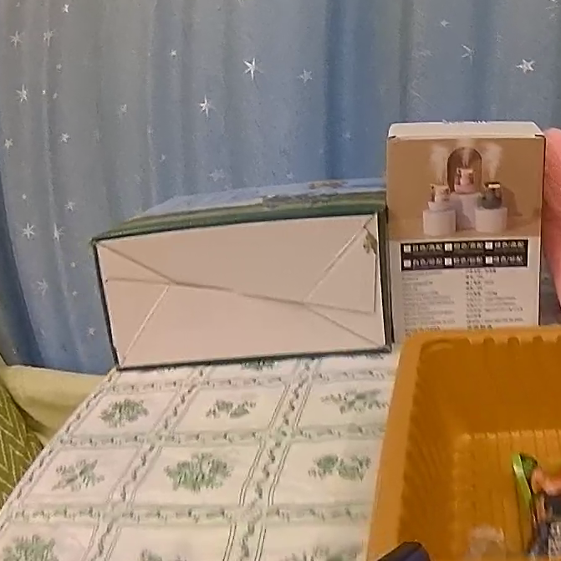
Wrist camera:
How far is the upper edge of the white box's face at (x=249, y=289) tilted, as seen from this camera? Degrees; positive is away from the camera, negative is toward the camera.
-15

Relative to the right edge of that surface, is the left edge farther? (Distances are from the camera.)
Yes.

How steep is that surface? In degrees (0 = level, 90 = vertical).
85 degrees.

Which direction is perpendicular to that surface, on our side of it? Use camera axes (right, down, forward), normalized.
(-0.22, 0.24, -0.94)

